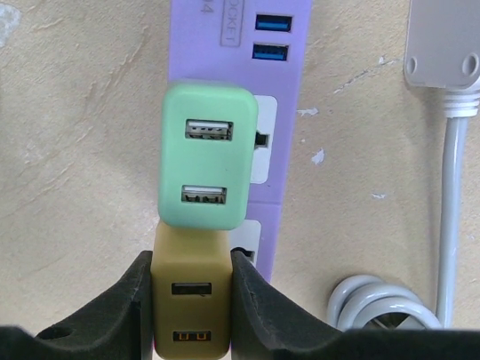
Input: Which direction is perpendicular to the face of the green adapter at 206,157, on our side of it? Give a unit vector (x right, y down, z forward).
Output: (0.07, 0.31, -0.95)
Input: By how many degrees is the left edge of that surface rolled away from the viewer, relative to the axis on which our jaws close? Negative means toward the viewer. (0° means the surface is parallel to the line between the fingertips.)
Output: 2
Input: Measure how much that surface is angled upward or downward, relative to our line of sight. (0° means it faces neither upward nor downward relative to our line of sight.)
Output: down by 15°
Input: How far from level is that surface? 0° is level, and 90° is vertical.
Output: 2°
